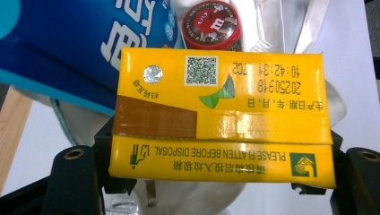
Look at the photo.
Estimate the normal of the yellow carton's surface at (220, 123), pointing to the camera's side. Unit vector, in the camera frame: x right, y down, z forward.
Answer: x=-0.02, y=-0.21, z=-0.98
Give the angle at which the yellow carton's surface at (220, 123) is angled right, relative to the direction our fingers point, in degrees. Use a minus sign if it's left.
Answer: -2
